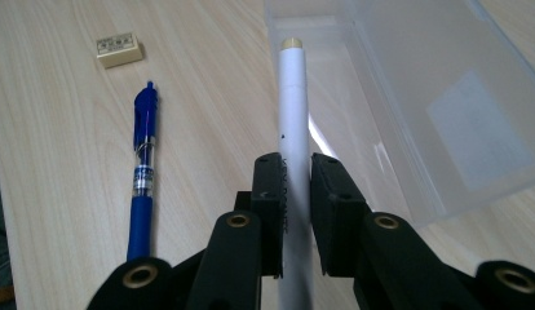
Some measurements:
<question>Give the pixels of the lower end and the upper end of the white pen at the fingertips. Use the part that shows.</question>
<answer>(300, 309) and (291, 38)</answer>
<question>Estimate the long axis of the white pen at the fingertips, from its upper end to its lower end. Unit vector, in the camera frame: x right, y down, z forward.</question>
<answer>(0.00, 0.93, -0.36)</answer>
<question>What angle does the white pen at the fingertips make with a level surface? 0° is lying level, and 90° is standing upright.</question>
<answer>8 deg</answer>
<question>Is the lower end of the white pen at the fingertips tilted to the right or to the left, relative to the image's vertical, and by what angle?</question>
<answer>2 deg to the right</answer>
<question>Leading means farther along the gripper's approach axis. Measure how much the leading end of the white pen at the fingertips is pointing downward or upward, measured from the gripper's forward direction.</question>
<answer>52 deg upward</answer>
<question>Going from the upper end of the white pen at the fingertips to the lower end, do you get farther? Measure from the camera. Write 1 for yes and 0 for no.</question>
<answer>0</answer>
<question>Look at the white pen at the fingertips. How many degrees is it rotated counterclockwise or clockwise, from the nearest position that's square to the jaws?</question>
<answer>0 deg</answer>
